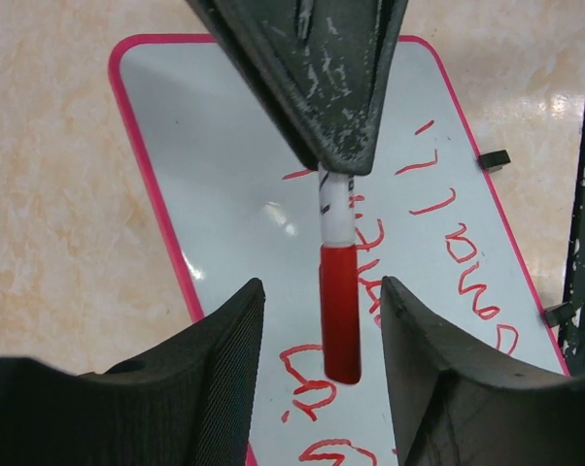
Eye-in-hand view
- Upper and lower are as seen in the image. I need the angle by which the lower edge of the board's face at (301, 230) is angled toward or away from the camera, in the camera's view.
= Toward the camera by 17 degrees
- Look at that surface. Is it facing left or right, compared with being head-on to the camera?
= Right
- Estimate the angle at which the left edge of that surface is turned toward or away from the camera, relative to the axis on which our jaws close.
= Toward the camera by 30 degrees
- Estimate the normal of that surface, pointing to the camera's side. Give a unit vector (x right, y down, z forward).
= x=0.44, y=-0.25, z=-0.86
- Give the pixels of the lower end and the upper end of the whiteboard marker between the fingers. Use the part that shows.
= (341, 384) and (335, 164)
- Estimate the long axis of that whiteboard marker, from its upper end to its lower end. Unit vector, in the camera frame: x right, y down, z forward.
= x=0.04, y=0.99, z=0.14
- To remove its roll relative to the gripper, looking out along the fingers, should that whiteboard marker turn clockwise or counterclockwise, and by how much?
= Turn it clockwise by 3 degrees
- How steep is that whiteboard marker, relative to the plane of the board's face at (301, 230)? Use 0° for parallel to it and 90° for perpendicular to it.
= 20 degrees
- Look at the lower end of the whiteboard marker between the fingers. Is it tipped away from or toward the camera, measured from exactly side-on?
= Away from the camera
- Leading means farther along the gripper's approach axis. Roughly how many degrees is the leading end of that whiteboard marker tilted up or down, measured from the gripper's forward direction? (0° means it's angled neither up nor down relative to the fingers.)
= Up by 48 degrees
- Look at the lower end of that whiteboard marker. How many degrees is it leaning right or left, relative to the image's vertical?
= Right by 2 degrees
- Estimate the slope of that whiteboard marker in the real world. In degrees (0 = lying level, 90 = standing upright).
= 7 degrees
